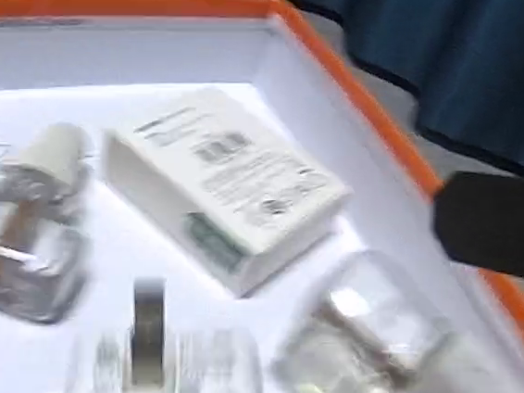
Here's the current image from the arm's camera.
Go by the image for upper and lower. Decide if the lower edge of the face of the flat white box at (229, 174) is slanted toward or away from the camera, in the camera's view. toward
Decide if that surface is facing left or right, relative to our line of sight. right
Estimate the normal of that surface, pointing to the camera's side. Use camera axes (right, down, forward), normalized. (0.28, -0.71, -0.64)
